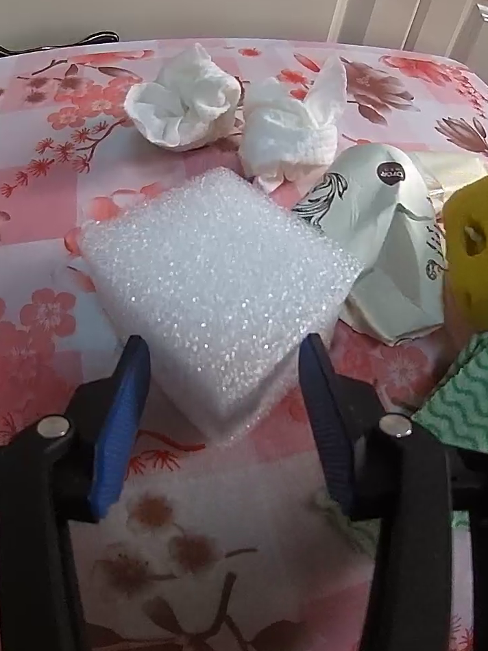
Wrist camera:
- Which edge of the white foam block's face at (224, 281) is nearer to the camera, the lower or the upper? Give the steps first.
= Normal (right, down, forward): x=0.14, y=-0.41, z=-0.90
Result: Lower.
